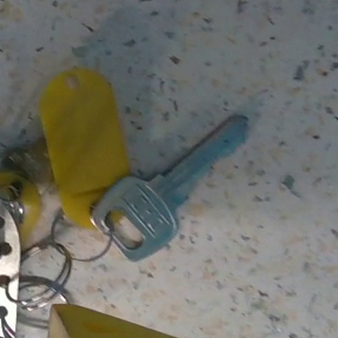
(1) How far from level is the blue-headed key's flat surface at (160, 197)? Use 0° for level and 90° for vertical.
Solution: 3°.
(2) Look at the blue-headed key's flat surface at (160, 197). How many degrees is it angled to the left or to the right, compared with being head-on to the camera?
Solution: To the right by 15°.
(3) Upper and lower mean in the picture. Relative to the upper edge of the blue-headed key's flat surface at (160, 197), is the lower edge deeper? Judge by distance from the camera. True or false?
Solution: True.
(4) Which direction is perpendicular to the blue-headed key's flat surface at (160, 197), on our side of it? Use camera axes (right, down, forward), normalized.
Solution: x=0.28, y=0.16, z=-0.95
